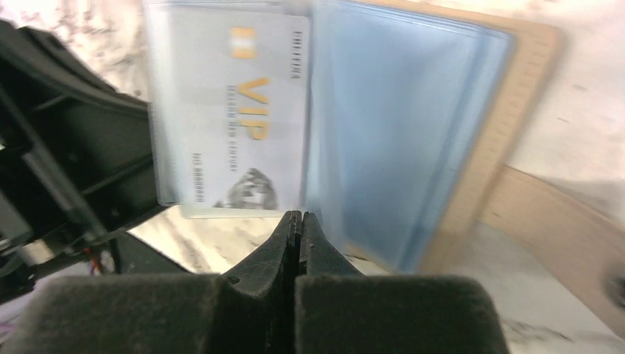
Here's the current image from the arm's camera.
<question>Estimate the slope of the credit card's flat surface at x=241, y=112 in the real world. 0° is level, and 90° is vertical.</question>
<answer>39 deg</answer>
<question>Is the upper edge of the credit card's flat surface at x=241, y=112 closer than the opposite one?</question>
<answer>yes</answer>
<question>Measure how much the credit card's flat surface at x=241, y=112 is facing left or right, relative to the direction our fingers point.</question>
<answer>3 deg right</answer>
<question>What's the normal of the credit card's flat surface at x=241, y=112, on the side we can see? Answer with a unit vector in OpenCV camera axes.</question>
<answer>[0.04, 0.40, -0.92]</answer>
